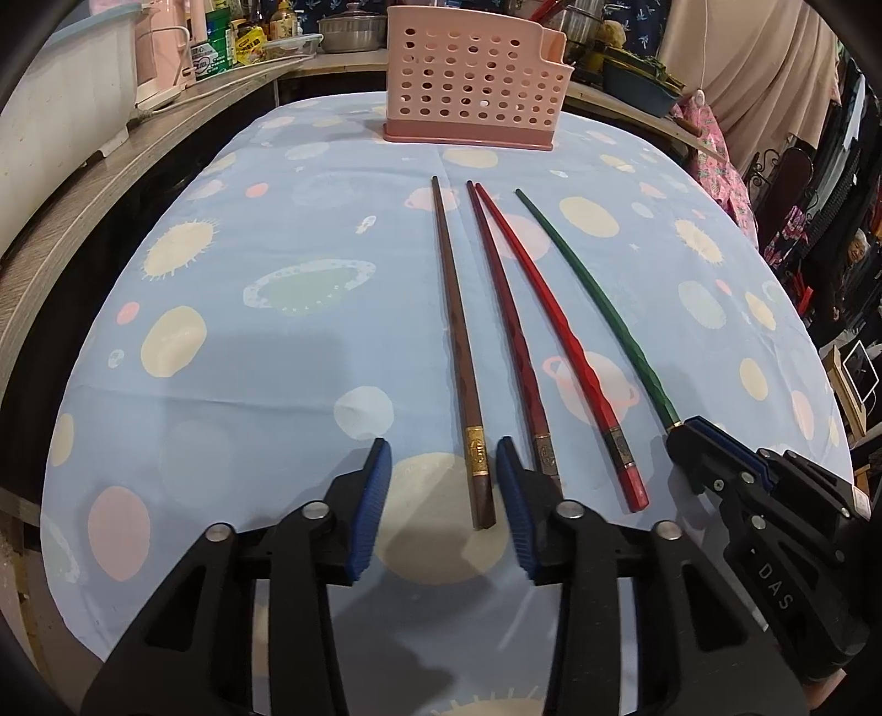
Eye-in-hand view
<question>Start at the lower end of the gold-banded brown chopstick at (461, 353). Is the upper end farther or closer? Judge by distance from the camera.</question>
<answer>farther</answer>
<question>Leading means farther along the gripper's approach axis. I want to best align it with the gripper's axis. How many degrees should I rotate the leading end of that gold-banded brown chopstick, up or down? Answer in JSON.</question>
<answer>{"turn": "down", "degrees": 42}</answer>
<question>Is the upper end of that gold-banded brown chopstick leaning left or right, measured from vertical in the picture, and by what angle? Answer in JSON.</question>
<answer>{"direction": "left", "degrees": 8}</answer>
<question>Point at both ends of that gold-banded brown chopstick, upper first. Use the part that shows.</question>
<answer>(434, 177) and (485, 529)</answer>
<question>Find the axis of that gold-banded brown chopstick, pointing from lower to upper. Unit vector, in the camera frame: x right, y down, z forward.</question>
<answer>[-0.09, -0.84, 0.53]</answer>
